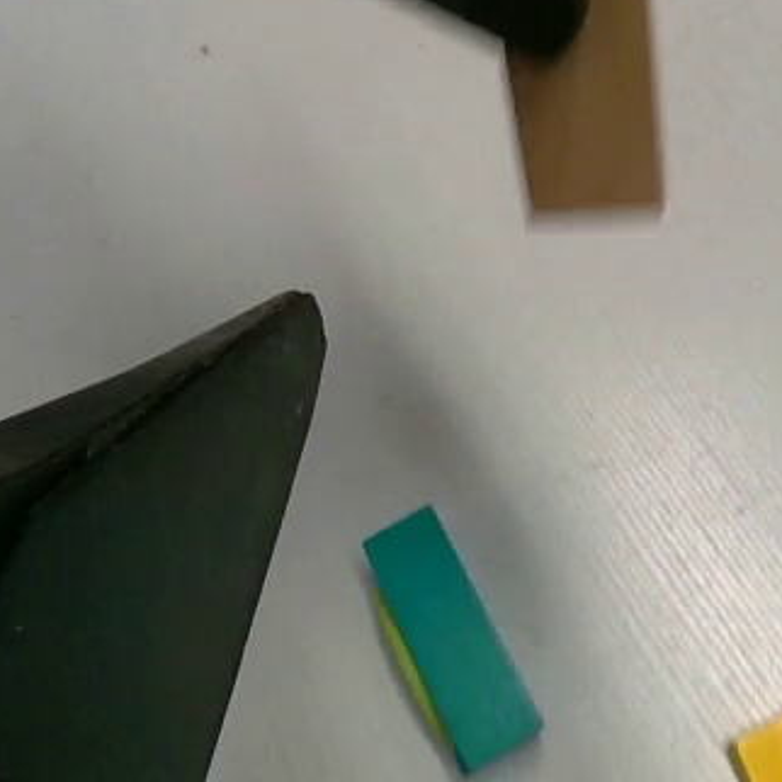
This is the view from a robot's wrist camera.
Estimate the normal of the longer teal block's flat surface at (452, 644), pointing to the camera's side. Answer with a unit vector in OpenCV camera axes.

(-0.19, -0.33, -0.92)

